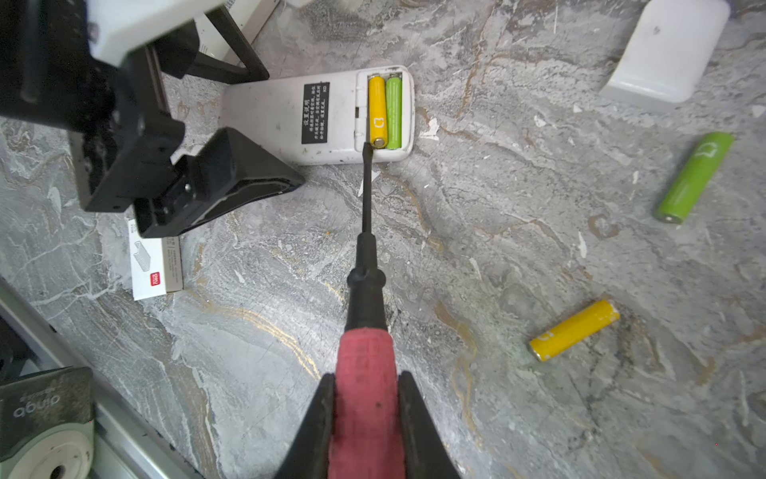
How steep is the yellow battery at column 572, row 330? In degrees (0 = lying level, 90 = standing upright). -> 1 deg.
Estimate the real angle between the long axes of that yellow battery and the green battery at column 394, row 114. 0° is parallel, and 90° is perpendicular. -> 57 deg.
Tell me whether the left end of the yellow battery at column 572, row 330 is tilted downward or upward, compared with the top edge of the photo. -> Downward.
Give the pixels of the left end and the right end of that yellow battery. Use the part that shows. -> column 534, row 353 and column 614, row 306
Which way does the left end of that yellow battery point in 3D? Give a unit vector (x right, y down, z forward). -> [-0.83, 0.55, 0.08]
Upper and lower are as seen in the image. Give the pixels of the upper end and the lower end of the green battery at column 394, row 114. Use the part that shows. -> column 393, row 76 and column 394, row 149
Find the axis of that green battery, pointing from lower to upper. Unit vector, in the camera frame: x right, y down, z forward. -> [-0.01, -1.00, -0.02]
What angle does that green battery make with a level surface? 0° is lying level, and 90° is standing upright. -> 6 deg.
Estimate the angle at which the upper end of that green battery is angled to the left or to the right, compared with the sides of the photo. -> 1 deg to the left.
